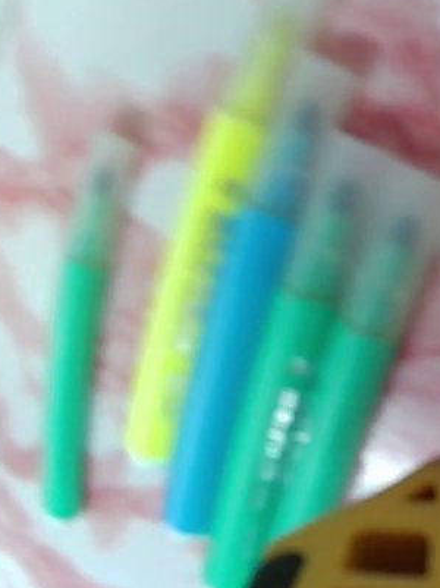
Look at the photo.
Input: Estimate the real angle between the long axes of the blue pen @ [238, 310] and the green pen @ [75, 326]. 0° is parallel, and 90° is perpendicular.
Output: 3 deg
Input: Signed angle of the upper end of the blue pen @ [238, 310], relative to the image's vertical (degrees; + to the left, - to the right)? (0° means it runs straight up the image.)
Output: -17
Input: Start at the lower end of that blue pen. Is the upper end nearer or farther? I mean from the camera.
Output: nearer
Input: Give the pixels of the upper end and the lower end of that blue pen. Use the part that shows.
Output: [322, 87] and [182, 532]
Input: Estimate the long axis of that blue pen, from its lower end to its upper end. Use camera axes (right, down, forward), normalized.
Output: x=0.32, y=-0.90, z=-0.29
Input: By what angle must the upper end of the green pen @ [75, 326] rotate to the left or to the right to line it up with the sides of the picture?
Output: turn it 8 deg to the left
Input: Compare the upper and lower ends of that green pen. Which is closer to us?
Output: the upper end
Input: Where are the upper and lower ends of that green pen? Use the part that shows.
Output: [116, 134] and [65, 518]
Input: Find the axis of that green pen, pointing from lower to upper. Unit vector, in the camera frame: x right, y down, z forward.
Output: x=0.26, y=-0.92, z=-0.30
